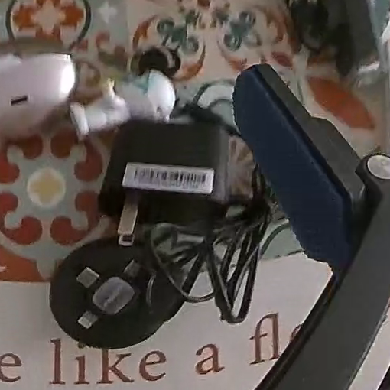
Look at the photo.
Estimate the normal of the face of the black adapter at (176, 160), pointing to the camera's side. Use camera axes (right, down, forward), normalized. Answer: (0.13, -0.51, -0.85)
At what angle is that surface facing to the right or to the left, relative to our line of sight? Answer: 7° right
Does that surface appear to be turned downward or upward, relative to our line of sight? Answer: up
